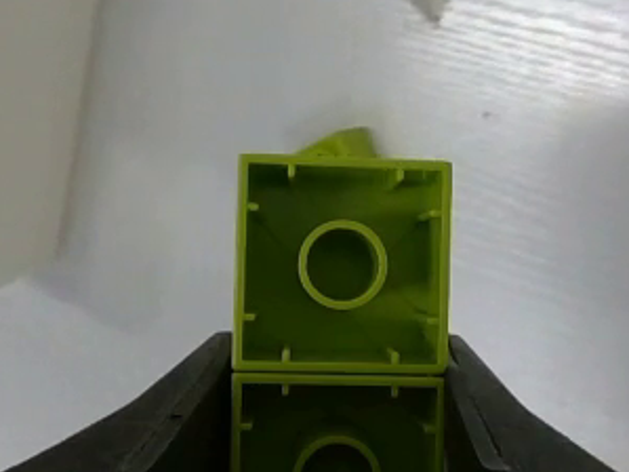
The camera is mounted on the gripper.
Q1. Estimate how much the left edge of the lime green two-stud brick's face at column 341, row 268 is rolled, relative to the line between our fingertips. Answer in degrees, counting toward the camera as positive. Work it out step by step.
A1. Normal (right, down, forward): x=0.00, y=-0.12, z=-0.99
Line between the fingertips: x=1.00, y=0.00, z=-0.07
Result: 4

